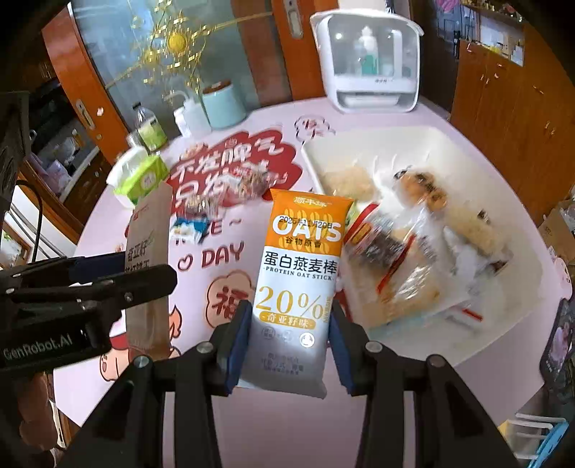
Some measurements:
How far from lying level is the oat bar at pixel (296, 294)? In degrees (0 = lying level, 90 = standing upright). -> 14 degrees
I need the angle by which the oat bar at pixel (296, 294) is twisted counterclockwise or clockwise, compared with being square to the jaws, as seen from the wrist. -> 12 degrees CW
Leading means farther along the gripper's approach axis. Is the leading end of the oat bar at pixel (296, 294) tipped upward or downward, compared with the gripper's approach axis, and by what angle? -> 60 degrees up
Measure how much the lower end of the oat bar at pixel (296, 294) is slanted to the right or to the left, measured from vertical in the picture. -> 10 degrees left
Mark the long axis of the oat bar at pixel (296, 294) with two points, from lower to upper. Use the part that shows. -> (277, 394) and (313, 192)
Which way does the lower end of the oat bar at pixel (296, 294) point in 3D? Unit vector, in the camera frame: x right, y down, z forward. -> [-0.18, 0.93, -0.32]
